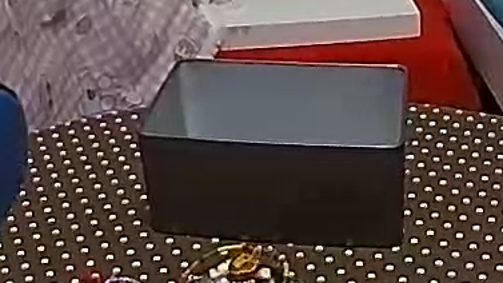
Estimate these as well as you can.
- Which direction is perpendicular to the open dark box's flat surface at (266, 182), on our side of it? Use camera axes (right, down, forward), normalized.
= [-0.19, 0.53, -0.82]
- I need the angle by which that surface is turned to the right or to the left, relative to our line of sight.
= 13° left.
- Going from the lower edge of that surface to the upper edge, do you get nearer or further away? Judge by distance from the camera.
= Nearer.
